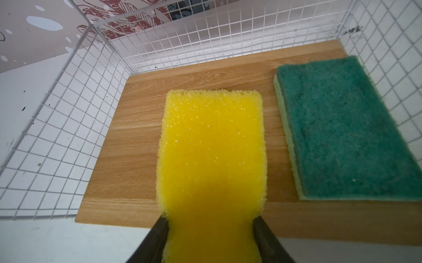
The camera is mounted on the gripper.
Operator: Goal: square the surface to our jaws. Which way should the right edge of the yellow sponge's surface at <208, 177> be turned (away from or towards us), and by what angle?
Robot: Turn it 4° away from us
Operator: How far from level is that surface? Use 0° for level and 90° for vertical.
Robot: 13°
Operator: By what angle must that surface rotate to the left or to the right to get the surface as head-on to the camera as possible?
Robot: Turn it 5° right
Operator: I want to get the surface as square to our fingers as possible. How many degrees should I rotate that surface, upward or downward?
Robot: Turn it 45° down
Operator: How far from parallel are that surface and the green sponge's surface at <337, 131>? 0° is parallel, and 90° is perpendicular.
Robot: 13°
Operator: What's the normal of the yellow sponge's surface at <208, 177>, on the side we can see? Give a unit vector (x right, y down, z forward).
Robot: (-0.06, -0.30, -0.95)
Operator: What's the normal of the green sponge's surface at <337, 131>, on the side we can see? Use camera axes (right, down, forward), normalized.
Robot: (-0.22, -0.45, -0.87)
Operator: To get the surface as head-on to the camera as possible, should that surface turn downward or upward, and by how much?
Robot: Turn it 29° down
